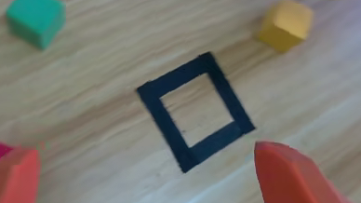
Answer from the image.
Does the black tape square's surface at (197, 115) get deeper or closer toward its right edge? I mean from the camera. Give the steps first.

Normal (right, down, forward): [0.33, -0.27, -0.91]
Result: deeper

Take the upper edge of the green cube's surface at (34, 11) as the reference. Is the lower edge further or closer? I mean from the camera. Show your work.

Normal (right, down, forward): [0.32, -0.25, -0.91]
Result: closer

